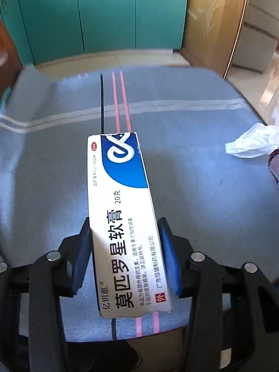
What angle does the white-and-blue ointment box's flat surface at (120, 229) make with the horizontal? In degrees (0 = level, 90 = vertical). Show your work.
Normal (right, down, forward): x=0.05, y=-0.44, z=-0.90
Up: x=0.03, y=-0.45, z=-0.89
Result: 1 degree
